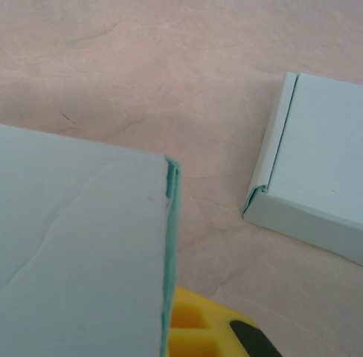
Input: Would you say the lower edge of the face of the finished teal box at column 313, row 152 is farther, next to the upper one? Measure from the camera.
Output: nope
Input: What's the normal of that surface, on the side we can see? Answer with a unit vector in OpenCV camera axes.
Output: [0.07, -0.48, -0.88]
